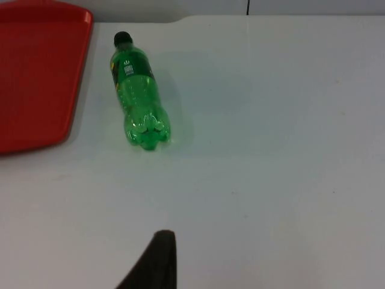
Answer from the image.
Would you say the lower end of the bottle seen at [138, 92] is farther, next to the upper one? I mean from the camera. no
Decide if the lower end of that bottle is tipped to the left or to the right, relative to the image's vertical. right
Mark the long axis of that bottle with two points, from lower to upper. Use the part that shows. [154, 149] and [120, 31]
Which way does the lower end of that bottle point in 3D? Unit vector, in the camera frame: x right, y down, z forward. x=0.28, y=0.81, z=-0.52
